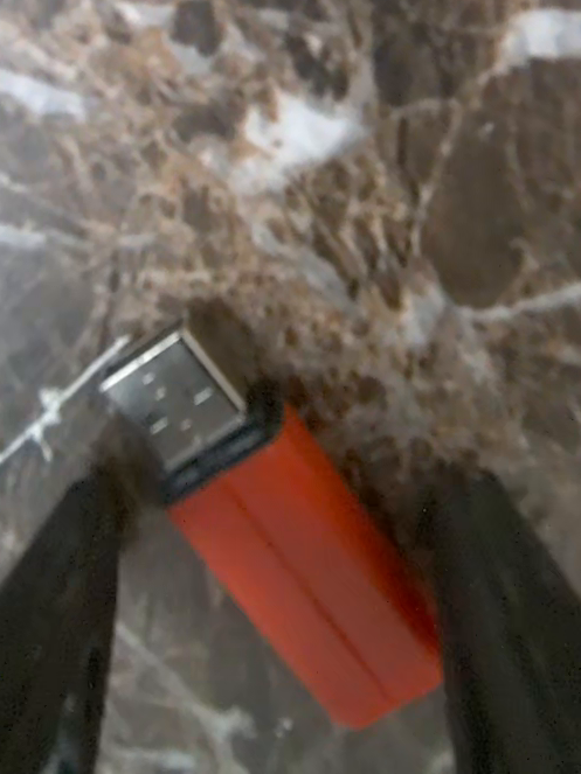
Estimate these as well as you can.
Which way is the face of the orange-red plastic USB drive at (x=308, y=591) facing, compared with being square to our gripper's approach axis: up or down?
Up
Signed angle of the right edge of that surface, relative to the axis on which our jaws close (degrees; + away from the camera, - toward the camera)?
-1
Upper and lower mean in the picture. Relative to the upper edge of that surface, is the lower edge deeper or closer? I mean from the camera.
Deeper
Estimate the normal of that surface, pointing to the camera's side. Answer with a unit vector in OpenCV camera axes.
[-0.01, 0.58, -0.81]
